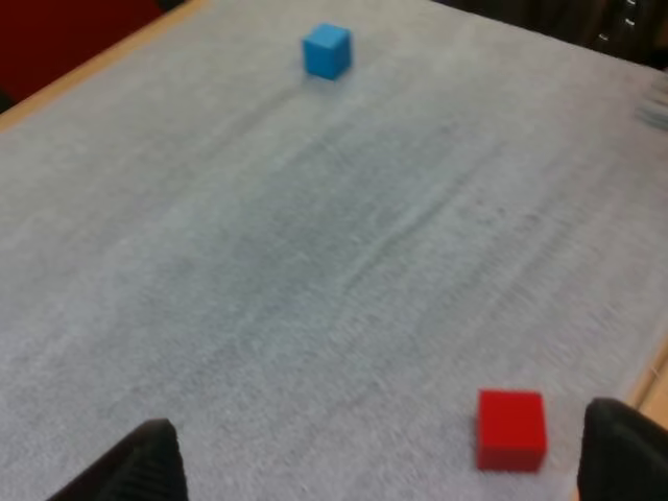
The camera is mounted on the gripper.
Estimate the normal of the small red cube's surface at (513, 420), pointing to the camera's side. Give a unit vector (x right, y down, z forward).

(-0.13, -0.63, -0.77)

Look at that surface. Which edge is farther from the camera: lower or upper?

upper

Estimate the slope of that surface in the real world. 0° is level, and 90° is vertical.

2 degrees

